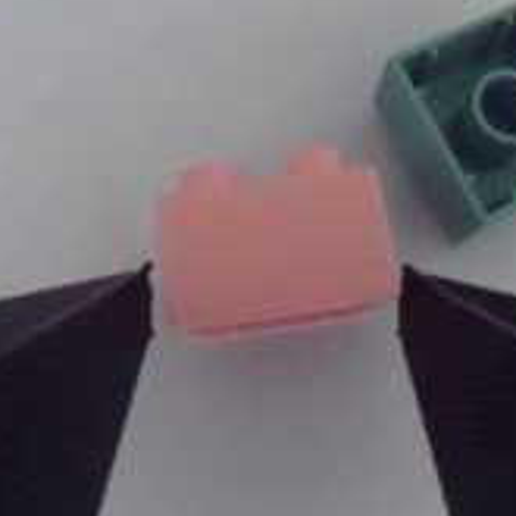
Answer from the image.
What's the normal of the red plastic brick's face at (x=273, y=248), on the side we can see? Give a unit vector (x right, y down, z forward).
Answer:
x=-0.02, y=-0.13, z=-0.99
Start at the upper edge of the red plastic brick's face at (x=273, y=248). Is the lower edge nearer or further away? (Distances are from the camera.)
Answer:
nearer
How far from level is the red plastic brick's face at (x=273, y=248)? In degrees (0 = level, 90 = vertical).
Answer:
2 deg
